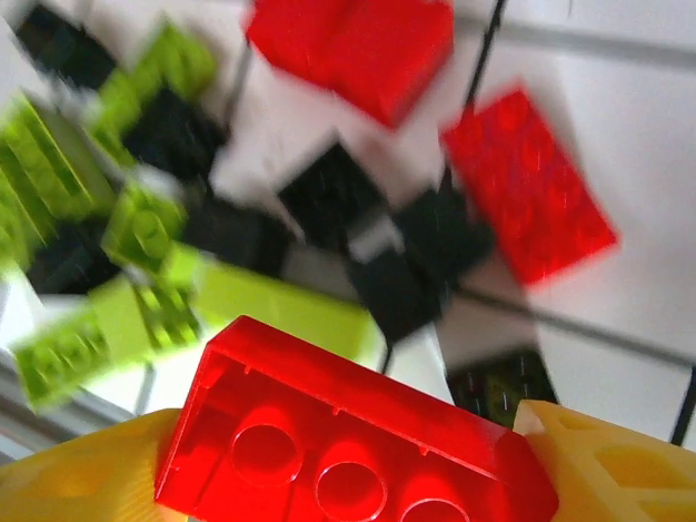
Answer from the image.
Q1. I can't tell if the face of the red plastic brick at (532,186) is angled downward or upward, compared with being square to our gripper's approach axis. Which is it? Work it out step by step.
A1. Normal (right, down, forward): x=-0.24, y=-0.06, z=-0.97
Fingers: x=-0.01, y=-0.42, z=0.91
Result: upward

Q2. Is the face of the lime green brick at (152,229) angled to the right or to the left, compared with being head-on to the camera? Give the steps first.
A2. Normal (right, down, forward): x=-0.22, y=0.01, z=-0.97
Result: to the left

